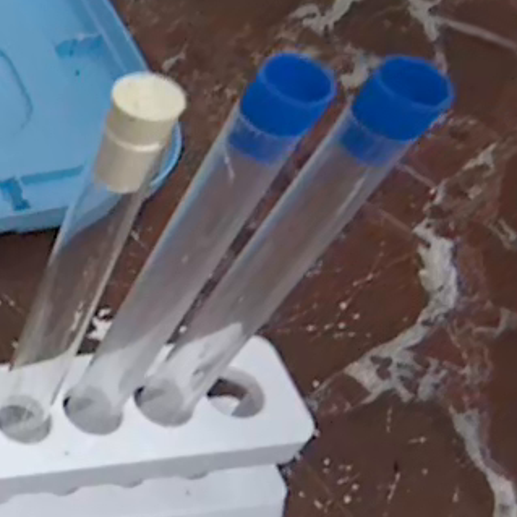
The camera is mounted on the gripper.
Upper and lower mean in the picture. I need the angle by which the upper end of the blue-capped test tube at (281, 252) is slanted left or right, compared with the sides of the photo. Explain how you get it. Ends: upper (429, 63); lower (151, 417)
Result: 38 deg right.
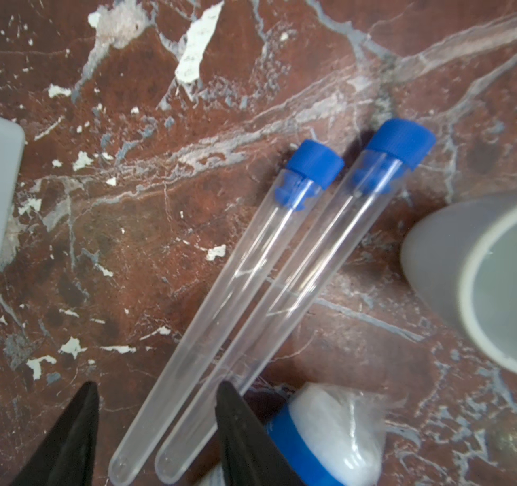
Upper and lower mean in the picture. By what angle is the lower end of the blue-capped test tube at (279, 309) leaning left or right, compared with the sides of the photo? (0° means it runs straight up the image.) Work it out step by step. Ends: lower (157, 475); upper (415, 123)
Result: 36 deg left.
